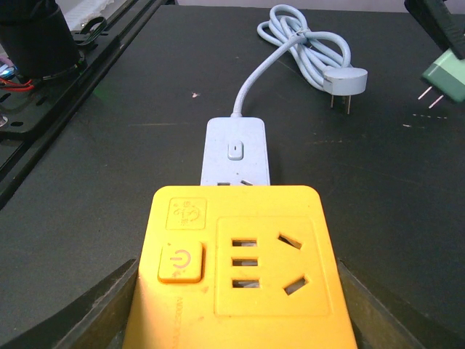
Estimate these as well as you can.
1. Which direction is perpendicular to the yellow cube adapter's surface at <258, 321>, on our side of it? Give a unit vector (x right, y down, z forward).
x=0.01, y=-0.64, z=-0.77
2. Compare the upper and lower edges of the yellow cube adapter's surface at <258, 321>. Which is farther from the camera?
upper
